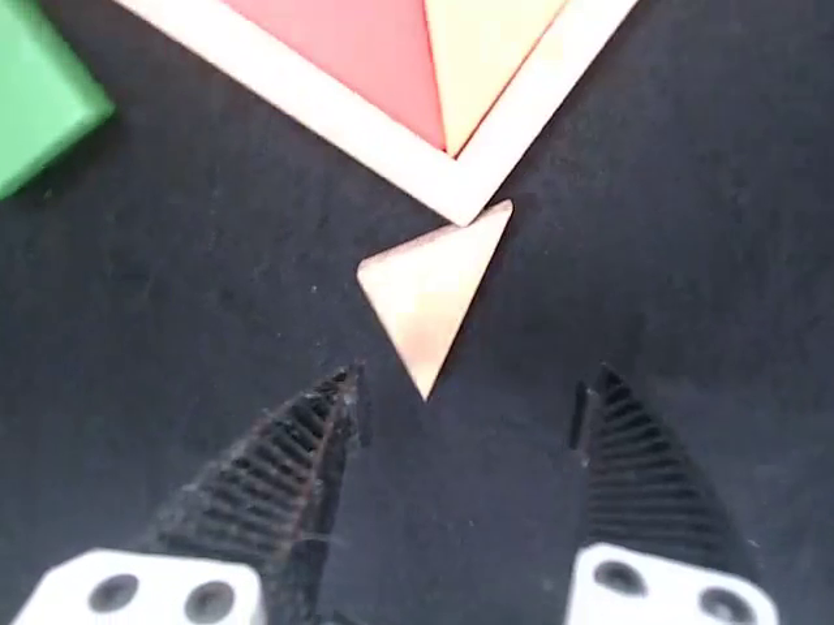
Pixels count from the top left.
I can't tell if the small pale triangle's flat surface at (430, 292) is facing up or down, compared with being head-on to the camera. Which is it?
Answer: down
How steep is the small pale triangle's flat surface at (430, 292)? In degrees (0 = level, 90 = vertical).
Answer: 3 degrees
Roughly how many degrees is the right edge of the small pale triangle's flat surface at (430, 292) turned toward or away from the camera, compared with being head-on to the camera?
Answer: toward by 3 degrees
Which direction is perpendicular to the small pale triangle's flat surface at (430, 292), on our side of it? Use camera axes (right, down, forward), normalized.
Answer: (-0.07, 0.47, -0.88)
